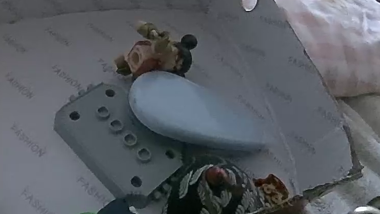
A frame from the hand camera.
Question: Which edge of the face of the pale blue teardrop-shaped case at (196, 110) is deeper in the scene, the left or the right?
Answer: Right

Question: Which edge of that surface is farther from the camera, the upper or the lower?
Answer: Upper

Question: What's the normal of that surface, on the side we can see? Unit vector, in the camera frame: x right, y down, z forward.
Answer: (0.44, -0.60, -0.66)

